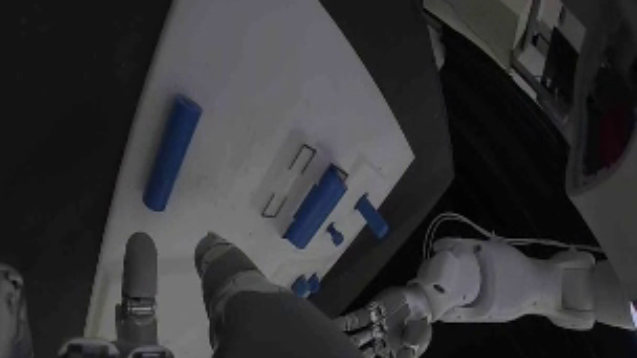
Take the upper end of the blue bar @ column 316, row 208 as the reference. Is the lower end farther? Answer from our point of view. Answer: yes
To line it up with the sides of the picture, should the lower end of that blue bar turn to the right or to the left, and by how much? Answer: turn it 36° right
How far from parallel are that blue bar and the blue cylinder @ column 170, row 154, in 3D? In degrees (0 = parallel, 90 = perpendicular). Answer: 3°
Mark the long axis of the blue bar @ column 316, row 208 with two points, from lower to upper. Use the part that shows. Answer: column 291, row 243 and column 342, row 172
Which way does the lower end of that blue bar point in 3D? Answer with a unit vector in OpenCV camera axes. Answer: [-0.63, 0.74, 0.21]
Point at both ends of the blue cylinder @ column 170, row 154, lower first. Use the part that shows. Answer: column 152, row 209 and column 190, row 99
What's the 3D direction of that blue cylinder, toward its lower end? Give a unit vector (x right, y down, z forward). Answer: [-0.60, 0.78, 0.18]
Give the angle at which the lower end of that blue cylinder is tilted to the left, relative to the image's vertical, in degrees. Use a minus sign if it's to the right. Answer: 19
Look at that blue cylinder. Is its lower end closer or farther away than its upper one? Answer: farther away
